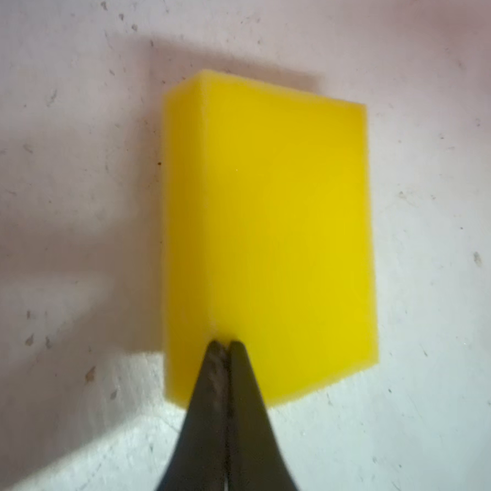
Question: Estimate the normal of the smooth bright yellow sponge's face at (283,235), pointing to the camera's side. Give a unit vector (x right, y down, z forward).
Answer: x=0.60, y=0.07, z=-0.80

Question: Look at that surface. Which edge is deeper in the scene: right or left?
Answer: right

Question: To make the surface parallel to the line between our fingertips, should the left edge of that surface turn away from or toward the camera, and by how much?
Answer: turn it away from the camera by 33°

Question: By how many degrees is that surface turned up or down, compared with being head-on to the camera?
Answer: down by 3°

